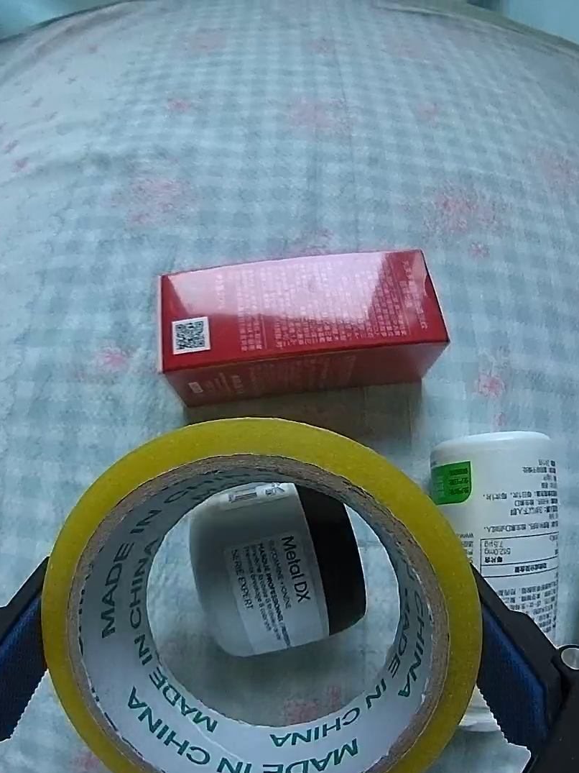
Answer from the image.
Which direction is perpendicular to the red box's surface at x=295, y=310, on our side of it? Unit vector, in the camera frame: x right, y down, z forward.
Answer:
x=0.00, y=-0.33, z=-0.94
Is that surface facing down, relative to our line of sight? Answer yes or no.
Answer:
no
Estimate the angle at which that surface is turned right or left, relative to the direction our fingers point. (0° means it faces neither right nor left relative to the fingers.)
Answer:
left by 5 deg
